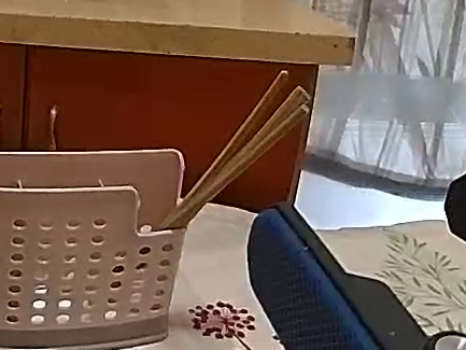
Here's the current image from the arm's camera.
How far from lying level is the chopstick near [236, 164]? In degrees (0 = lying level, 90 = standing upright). 53°
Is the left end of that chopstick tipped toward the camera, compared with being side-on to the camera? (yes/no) no
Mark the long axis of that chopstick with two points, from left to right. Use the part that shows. [160, 229] and [309, 95]
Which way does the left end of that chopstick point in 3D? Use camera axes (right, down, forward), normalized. [-0.69, 0.59, 0.41]
